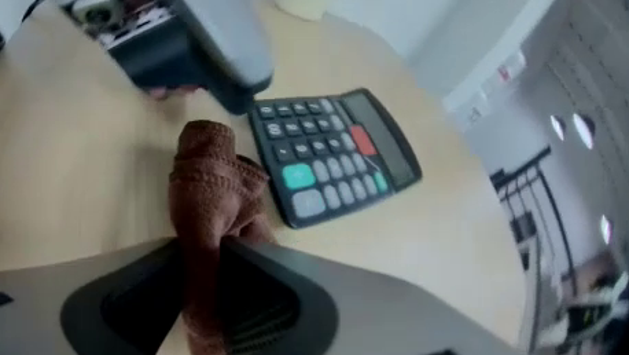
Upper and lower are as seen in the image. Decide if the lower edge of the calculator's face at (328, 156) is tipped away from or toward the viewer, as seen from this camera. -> toward
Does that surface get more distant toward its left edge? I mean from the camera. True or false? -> false
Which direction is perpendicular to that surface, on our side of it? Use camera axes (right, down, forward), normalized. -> (0.50, -0.38, -0.78)
